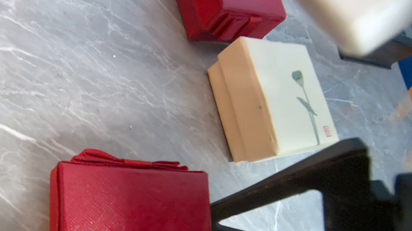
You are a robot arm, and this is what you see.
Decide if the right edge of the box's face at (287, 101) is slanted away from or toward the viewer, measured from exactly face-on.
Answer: Away.
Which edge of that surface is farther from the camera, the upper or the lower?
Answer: Upper.
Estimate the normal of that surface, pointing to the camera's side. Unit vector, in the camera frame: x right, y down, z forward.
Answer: [0.70, -0.39, -0.59]
